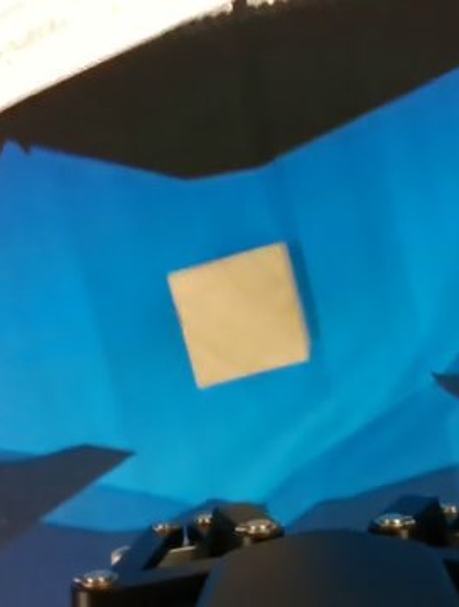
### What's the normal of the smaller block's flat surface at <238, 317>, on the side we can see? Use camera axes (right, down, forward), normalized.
x=-0.13, y=0.09, z=-0.99

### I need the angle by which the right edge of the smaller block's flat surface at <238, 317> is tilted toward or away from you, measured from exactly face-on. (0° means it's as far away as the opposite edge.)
toward by 7°

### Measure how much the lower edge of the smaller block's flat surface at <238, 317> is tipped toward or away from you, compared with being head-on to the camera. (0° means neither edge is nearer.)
away by 6°

